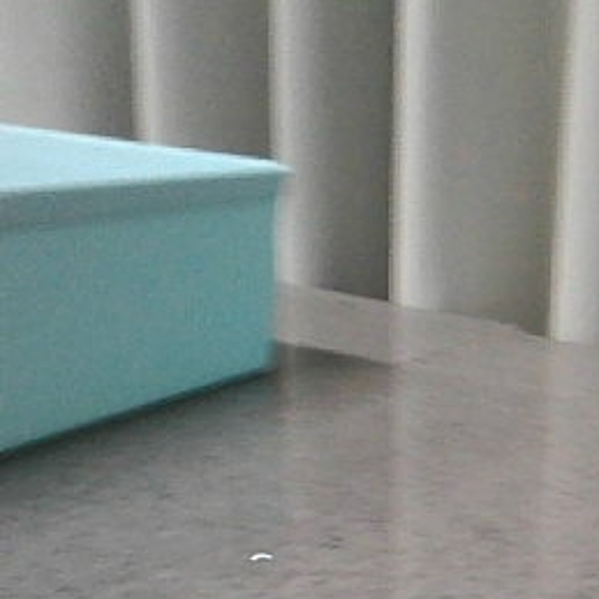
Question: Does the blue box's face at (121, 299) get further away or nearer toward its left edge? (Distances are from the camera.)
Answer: Nearer

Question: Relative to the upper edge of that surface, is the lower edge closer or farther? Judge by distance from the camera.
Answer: Farther

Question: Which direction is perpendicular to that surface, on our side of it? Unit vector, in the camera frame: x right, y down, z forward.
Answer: (0.81, 0.21, -0.55)

